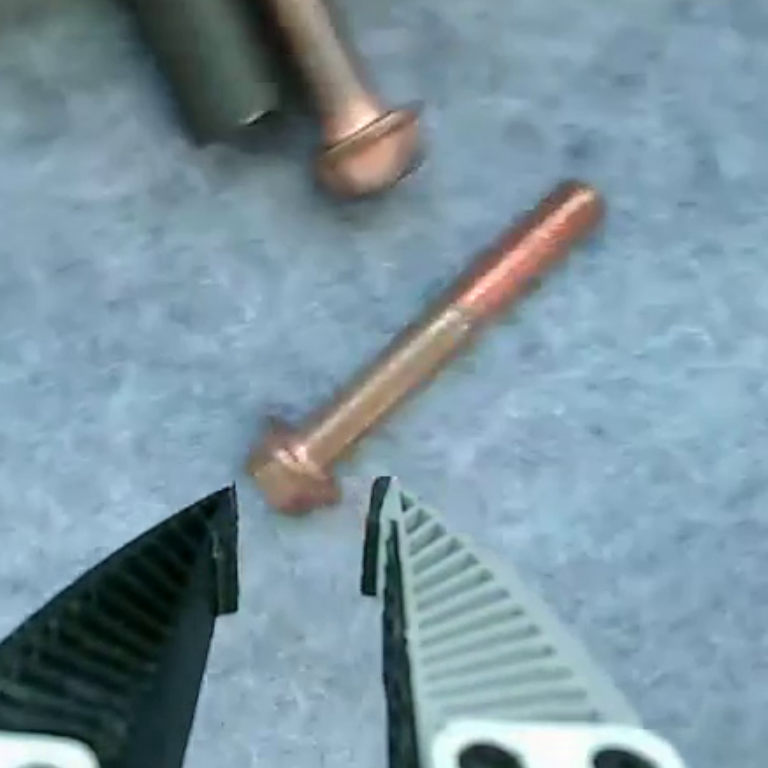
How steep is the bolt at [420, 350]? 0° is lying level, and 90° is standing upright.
1°

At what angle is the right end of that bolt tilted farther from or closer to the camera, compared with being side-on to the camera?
3° closer to the camera

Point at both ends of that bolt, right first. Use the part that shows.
[593, 187] and [264, 498]

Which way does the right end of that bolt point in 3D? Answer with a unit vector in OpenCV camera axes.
x=0.72, y=-0.69, z=-0.11

